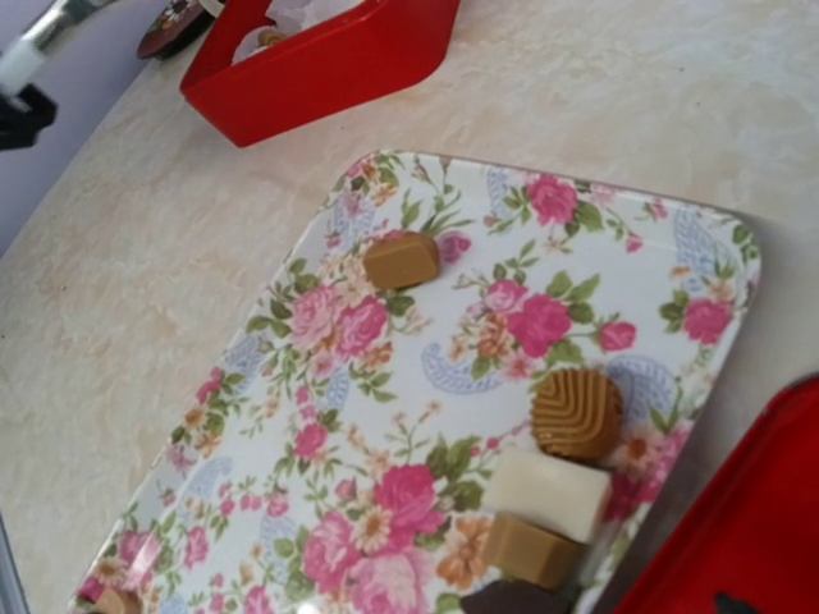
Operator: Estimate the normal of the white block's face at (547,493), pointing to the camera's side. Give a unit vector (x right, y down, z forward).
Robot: x=-0.52, y=-0.49, z=-0.70
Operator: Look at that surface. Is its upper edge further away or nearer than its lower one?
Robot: Further away.
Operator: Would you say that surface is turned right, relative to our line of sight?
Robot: No.
